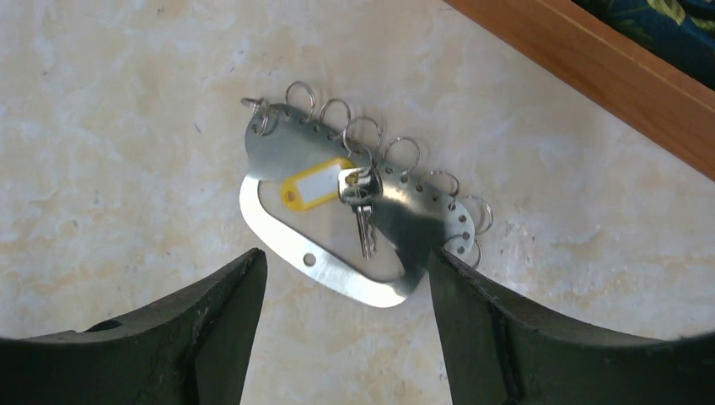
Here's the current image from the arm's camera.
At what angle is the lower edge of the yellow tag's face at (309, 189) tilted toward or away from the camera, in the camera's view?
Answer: 0°
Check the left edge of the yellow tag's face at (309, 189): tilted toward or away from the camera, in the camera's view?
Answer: Away
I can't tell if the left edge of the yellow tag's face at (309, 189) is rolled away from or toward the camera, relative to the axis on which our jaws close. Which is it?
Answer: Away
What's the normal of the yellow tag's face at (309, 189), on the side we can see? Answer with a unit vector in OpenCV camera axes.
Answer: (-0.16, 0.03, -0.99)
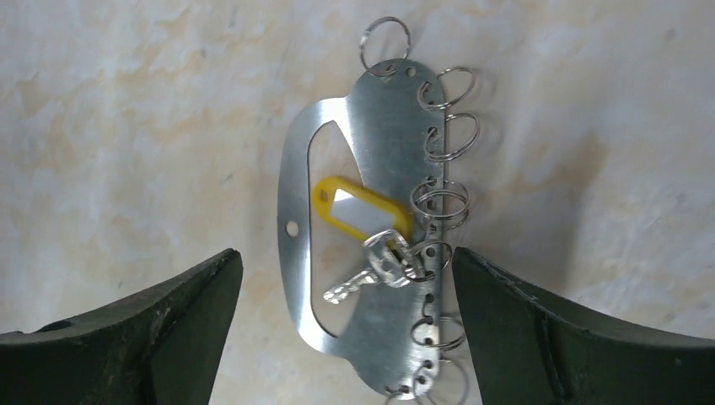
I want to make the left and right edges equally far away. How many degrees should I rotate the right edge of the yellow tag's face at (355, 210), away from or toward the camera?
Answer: Turn it away from the camera by 25°
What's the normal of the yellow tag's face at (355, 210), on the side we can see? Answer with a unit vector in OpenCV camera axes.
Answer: (-0.41, 0.15, -0.90)
